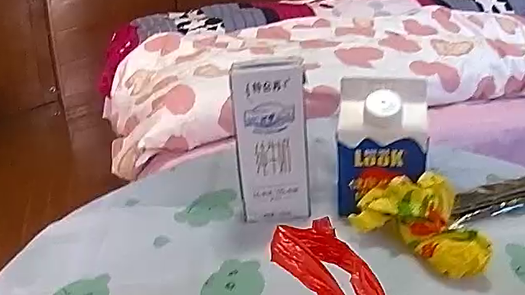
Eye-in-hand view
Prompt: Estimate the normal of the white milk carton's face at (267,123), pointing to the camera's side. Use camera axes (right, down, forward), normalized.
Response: x=0.00, y=0.36, z=-0.93

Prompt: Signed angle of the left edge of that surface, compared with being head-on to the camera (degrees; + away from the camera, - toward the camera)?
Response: 0

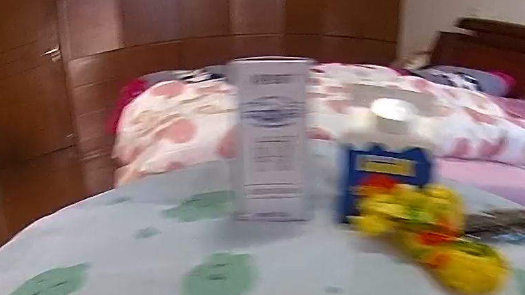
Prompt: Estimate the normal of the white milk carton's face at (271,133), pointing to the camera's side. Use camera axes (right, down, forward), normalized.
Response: x=-0.03, y=0.25, z=-0.97

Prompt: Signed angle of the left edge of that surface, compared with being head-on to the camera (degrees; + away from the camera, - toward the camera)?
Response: 1

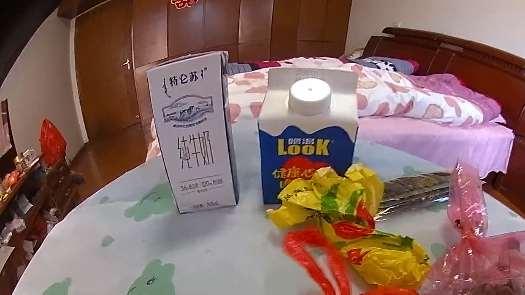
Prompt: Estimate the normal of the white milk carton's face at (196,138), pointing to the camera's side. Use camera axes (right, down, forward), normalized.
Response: x=0.00, y=0.37, z=-0.93

